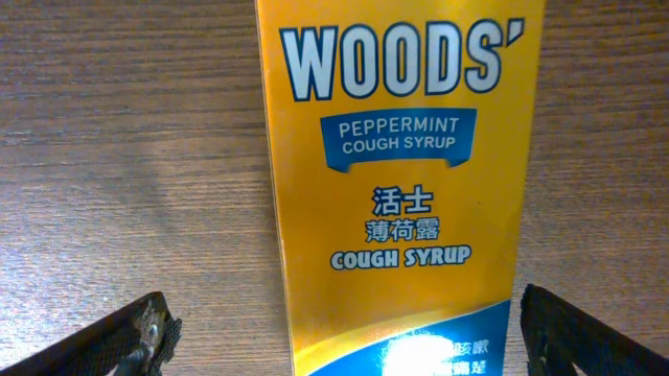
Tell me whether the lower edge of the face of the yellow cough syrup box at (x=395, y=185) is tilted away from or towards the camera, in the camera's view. Away from the camera.
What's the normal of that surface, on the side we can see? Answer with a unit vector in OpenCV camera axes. (0.02, 0.27, -0.96)
